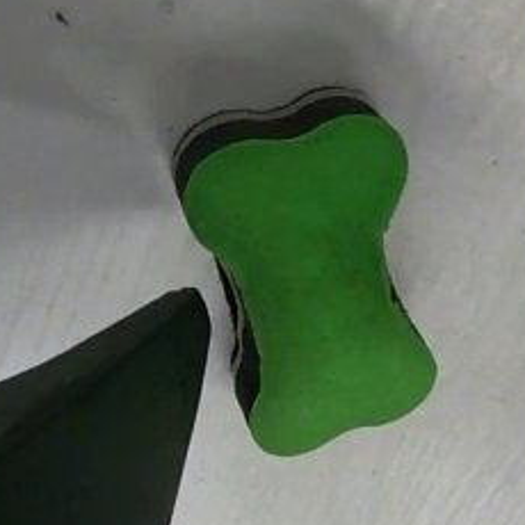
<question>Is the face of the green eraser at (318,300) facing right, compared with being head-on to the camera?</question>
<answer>Yes.</answer>
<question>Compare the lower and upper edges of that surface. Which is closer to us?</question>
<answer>Upper.</answer>
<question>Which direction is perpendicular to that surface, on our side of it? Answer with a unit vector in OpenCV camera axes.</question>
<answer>x=0.23, y=0.52, z=-0.83</answer>
